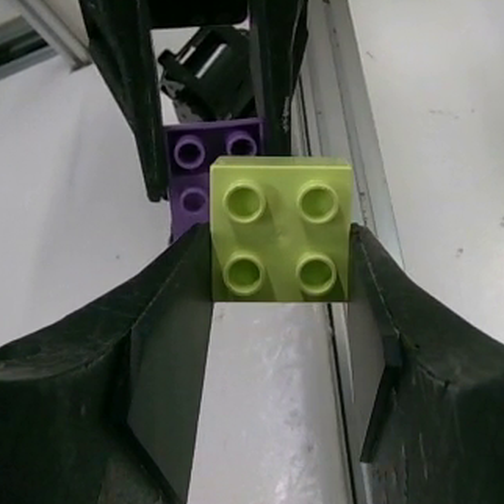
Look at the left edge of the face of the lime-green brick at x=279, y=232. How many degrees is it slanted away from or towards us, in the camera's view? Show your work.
Normal (right, down, forward): (-0.08, 0.25, -0.97)
Result: 2 degrees away
